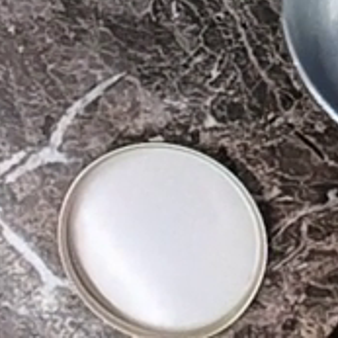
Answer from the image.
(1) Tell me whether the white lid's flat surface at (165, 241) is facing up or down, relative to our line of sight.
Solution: down
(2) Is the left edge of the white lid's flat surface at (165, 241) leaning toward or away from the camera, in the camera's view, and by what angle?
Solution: away by 4 degrees
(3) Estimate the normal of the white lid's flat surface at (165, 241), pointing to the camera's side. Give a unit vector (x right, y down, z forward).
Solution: (-0.06, 0.11, -0.99)
